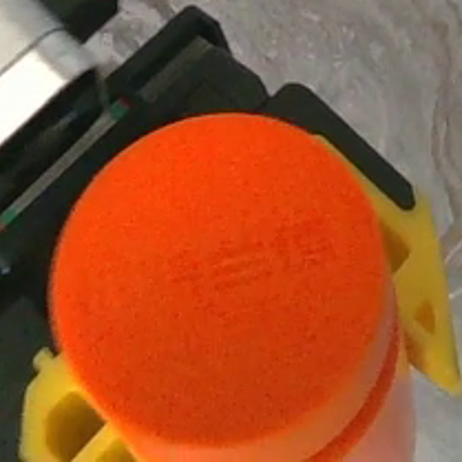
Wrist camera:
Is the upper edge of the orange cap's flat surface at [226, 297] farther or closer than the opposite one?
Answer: Farther
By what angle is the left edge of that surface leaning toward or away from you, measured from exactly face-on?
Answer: 7 deg away
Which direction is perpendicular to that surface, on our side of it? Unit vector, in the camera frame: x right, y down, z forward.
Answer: [-0.11, -0.39, -0.91]
